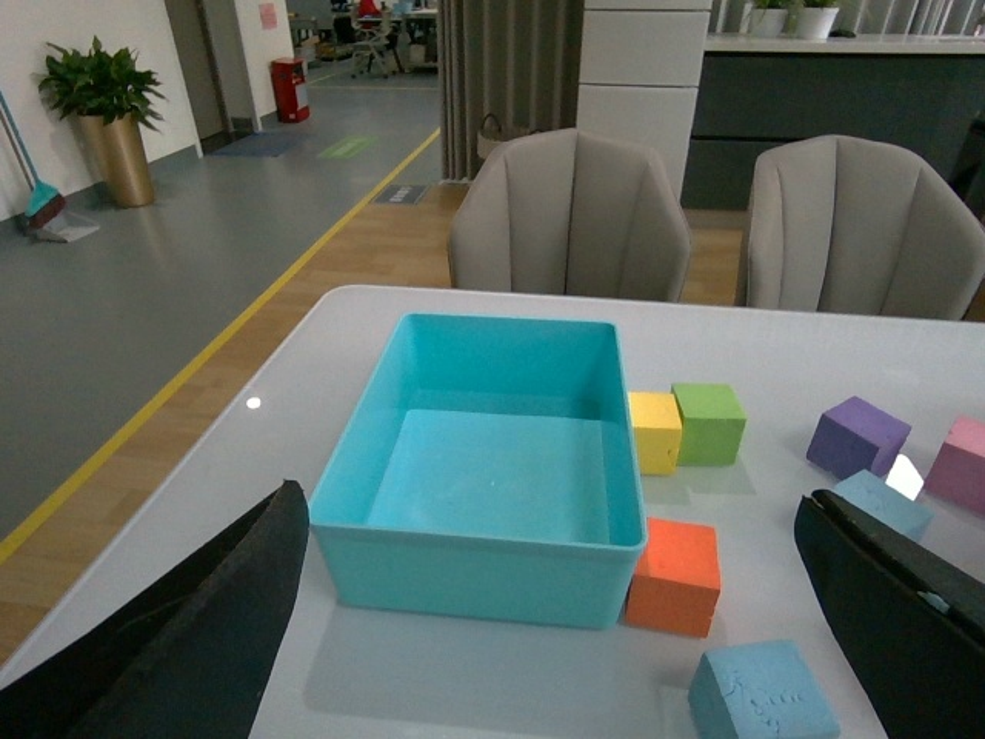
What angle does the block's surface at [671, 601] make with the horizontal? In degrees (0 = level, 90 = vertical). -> 88 degrees
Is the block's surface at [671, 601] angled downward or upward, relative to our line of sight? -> downward
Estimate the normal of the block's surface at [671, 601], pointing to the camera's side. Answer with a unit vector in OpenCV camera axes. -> [-0.21, 0.53, -0.82]
